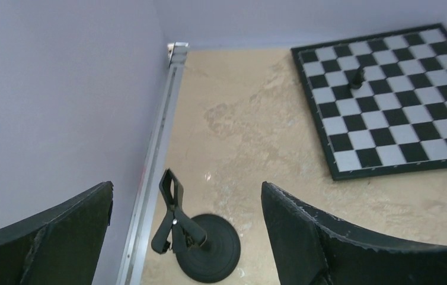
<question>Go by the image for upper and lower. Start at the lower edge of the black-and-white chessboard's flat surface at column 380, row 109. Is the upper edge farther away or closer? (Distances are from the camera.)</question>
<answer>farther away</answer>
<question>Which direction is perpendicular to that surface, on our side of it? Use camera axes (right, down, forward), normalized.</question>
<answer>[-0.08, -0.46, -0.88]</answer>
